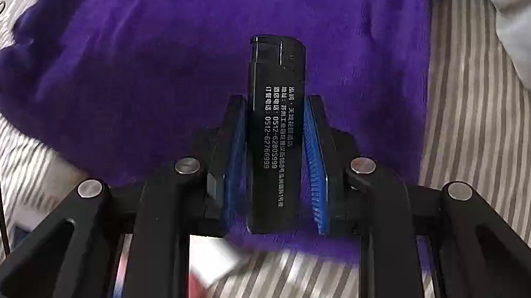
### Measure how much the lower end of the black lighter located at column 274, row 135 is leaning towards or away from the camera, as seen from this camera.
4 degrees towards the camera.

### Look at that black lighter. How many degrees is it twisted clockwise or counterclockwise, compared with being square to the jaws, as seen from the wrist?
2 degrees clockwise.

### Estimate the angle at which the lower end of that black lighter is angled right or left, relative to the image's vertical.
2 degrees left.

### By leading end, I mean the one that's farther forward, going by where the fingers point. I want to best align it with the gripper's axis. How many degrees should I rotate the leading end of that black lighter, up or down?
Turn it 51 degrees down.

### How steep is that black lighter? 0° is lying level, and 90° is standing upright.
10 degrees.

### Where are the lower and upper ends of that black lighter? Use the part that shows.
column 270, row 233 and column 277, row 35

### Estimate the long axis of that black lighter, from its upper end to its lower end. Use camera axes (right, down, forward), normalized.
[-0.04, 1.00, -0.02]

